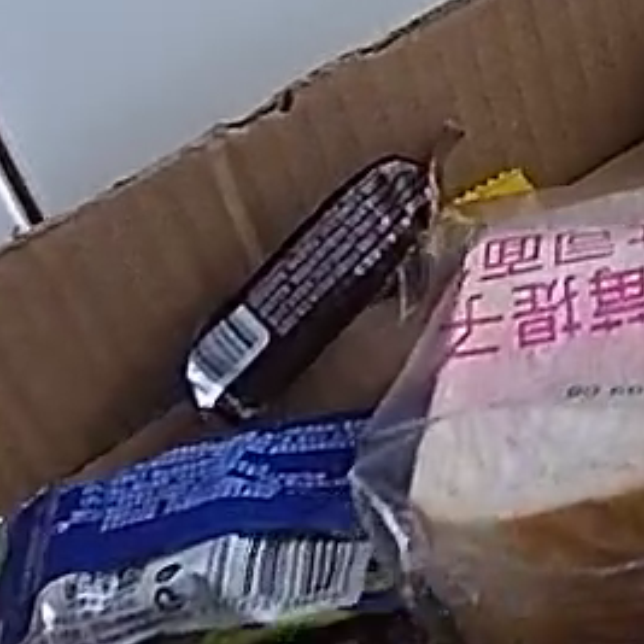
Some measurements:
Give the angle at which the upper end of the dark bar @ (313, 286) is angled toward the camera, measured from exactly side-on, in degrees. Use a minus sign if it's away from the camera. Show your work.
Ends: upper (434, 167); lower (195, 407)
Axis, lower to upper (right, down, forward): x=0.71, y=-0.70, z=-0.10
Result: 5
